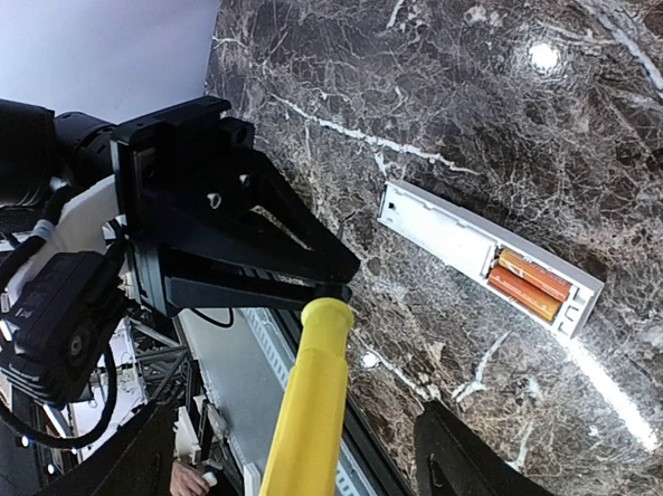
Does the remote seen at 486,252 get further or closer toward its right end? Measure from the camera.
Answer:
closer
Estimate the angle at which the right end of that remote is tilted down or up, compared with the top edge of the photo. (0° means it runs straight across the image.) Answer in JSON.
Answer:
{"direction": "down", "degrees": 30}
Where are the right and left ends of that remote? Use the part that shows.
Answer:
590,315 and 379,194
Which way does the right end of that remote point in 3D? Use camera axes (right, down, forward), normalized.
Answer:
[0.58, 0.44, -0.69]
